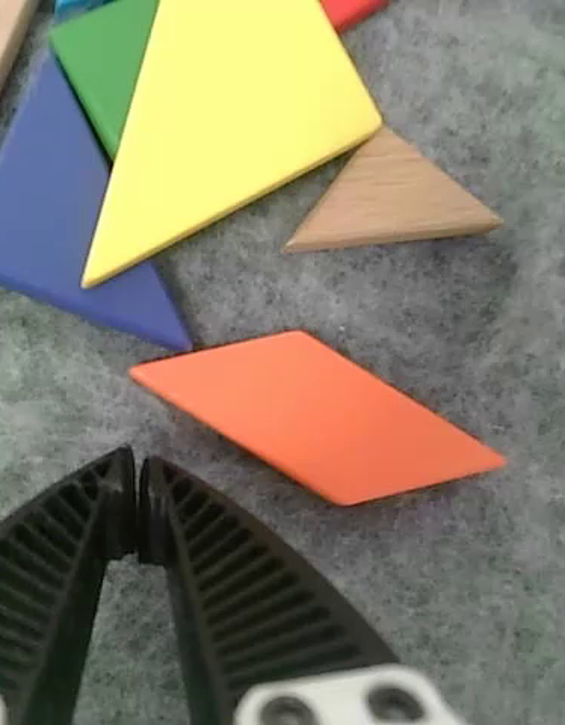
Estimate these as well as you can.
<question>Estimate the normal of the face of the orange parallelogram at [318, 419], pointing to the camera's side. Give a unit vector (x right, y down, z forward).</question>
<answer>[0.23, -0.08, -0.97]</answer>
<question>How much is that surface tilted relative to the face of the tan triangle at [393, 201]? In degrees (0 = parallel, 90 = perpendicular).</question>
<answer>3°</answer>
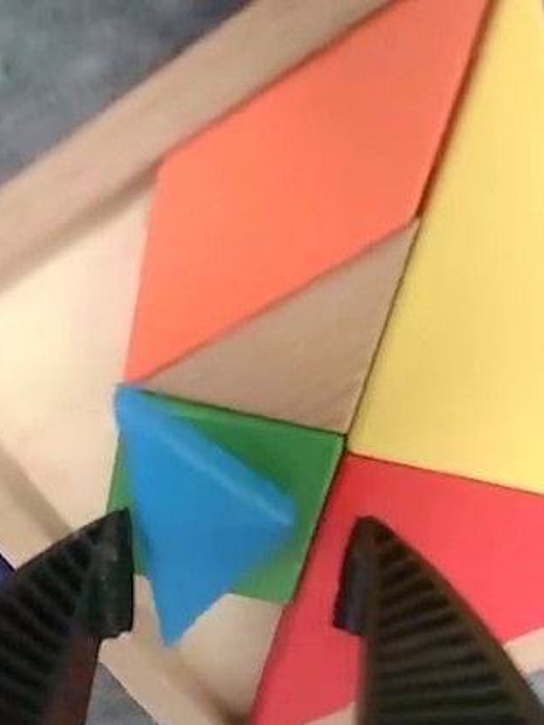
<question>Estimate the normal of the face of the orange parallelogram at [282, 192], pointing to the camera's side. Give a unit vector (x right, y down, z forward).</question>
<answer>[0.04, 0.41, -0.91]</answer>
